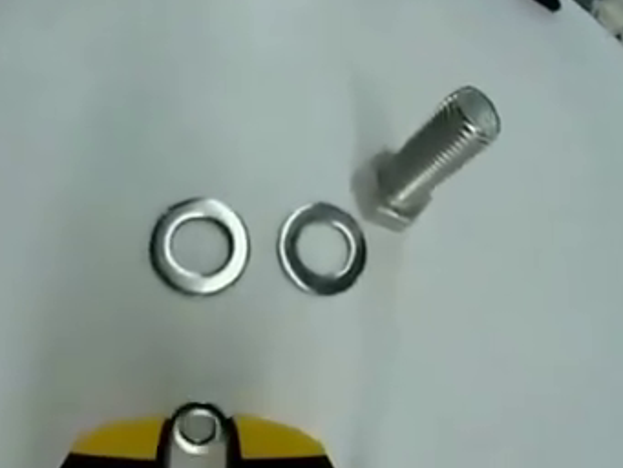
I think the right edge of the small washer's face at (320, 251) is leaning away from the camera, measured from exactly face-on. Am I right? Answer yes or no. Yes.
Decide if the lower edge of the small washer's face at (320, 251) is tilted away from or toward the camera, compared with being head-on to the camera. Toward.
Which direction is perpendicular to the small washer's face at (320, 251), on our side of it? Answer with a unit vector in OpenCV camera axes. (0.30, -0.31, -0.90)
